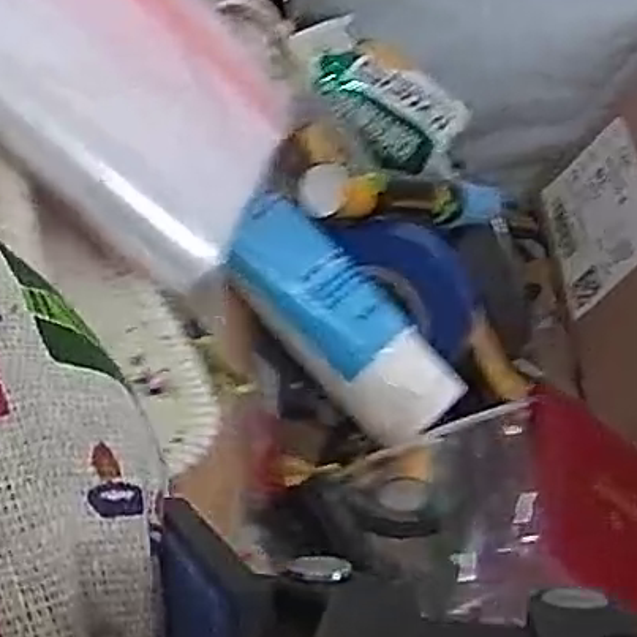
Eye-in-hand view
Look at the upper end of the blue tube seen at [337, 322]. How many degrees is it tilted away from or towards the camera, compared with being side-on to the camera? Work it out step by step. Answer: Ends: upper [242, 213]; lower [430, 433]
Axis, lower to upper (right, down, forward): (-0.65, -0.75, 0.11)
Result: 6° away from the camera
